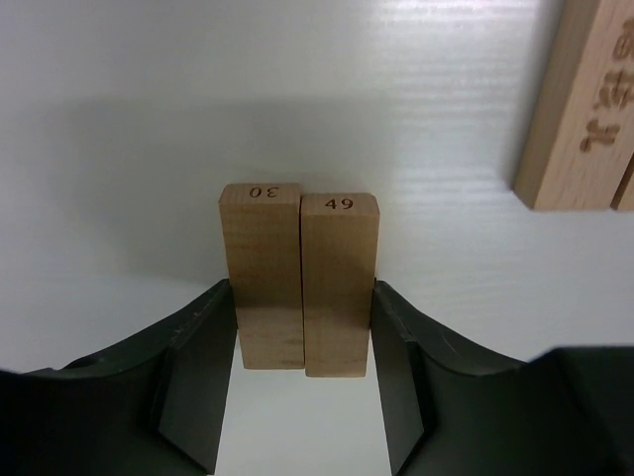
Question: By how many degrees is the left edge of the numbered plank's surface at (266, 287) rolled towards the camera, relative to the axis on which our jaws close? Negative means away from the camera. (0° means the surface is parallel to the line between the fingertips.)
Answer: 0

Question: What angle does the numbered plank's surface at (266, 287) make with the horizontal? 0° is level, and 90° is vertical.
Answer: 2°

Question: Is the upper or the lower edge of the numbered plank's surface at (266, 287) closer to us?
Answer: The upper edge

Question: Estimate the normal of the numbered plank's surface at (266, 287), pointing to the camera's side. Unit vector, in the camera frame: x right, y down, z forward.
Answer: [-0.01, 0.52, -0.85]

